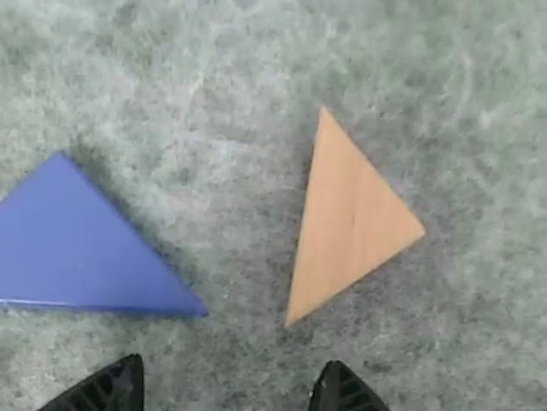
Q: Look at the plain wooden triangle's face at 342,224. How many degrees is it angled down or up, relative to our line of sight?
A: Up by 8°
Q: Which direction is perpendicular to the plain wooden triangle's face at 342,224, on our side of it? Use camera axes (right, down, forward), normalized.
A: [0.06, -0.18, -0.98]
